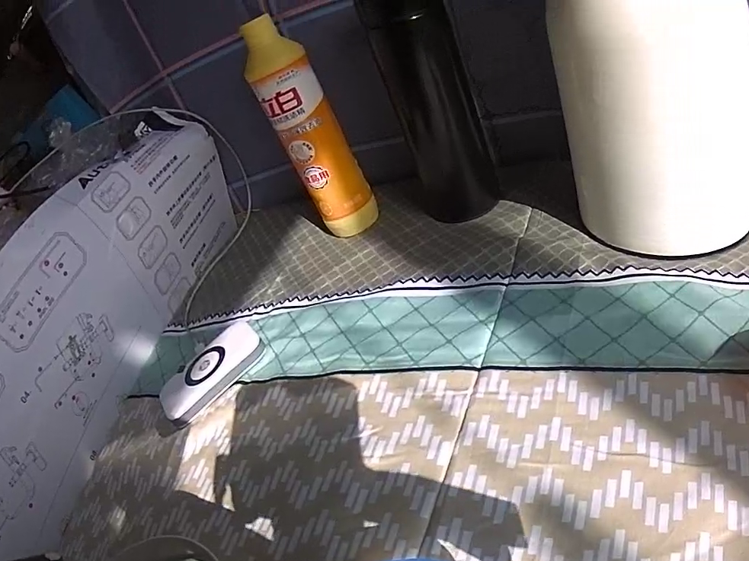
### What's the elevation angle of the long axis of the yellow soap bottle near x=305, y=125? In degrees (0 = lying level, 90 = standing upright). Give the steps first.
Ends: upper x=252, y=20; lower x=360, y=232
Axis, lower to upper (right, down, forward): (-0.41, -0.77, -0.49)
Up: (-0.38, -0.77, -0.52)
Result: 87 degrees

